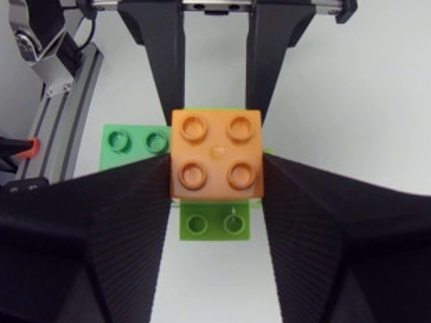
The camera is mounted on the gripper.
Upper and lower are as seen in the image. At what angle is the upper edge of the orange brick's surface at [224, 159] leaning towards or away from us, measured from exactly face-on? 6 degrees away.
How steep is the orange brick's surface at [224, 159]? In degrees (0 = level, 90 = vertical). 31 degrees.
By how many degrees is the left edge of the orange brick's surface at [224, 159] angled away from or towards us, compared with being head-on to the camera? 1 degree towards.
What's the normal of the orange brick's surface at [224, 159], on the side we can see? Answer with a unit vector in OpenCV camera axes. (0.00, -0.09, -1.00)
